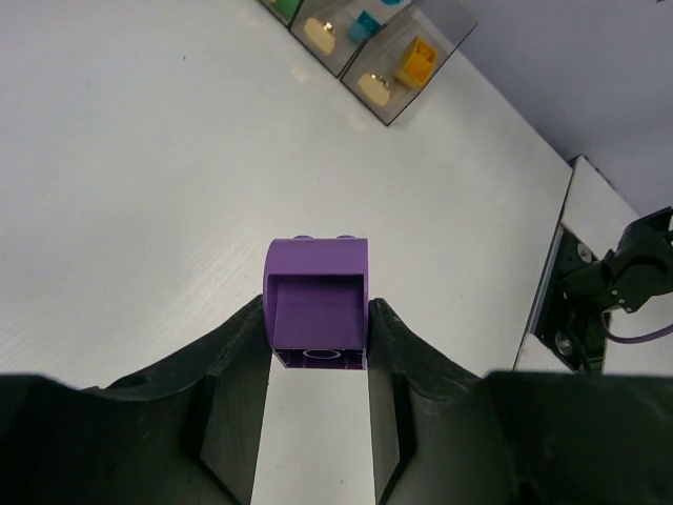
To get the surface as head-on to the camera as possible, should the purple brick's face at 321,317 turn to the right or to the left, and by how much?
Turn it 8 degrees to the right.

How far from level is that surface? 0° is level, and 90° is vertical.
37 degrees.

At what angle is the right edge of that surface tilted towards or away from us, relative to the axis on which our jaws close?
6 degrees towards us.

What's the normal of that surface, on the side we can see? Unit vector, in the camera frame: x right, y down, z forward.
[-0.10, -0.13, -0.99]

